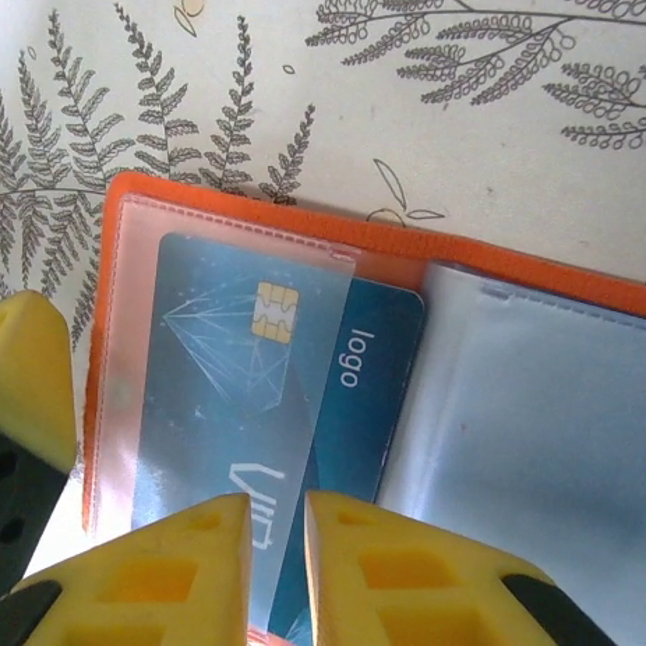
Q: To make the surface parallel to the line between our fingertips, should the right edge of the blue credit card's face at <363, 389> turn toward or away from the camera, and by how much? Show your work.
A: Normal (right, down, forward): [-0.27, 0.21, -0.94]
Line between the fingertips: [1.00, -0.02, 0.09]
Result: turn it away from the camera by 21°
